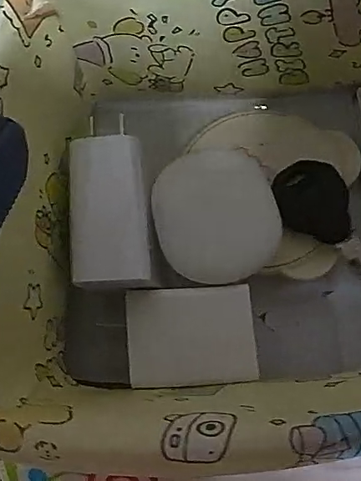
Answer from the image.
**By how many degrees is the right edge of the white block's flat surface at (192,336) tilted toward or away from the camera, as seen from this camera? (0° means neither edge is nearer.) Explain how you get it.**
Normal (right, down, forward): x=-0.08, y=-0.23, z=-0.97
Result: 4 degrees toward

